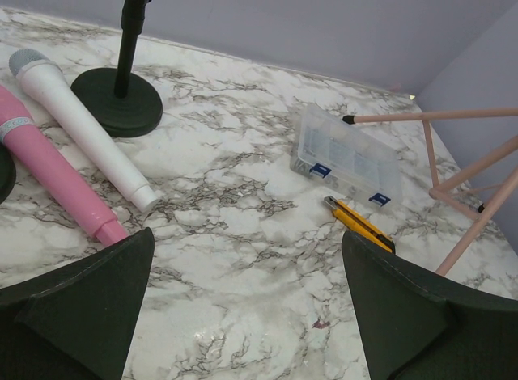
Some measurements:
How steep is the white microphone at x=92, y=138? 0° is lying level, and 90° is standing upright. 3°.
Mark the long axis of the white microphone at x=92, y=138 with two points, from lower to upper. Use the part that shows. x=151, y=207 and x=16, y=51
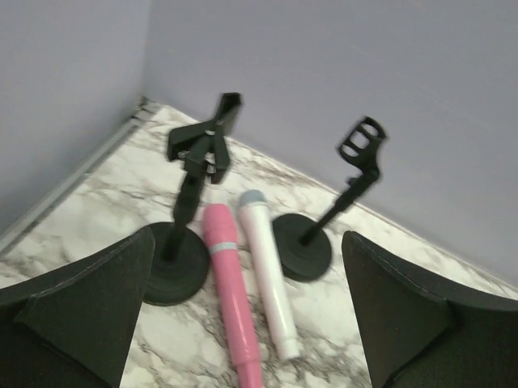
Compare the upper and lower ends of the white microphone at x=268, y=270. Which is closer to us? The lower end.
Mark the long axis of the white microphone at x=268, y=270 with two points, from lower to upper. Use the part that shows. x=289, y=359 and x=249, y=190
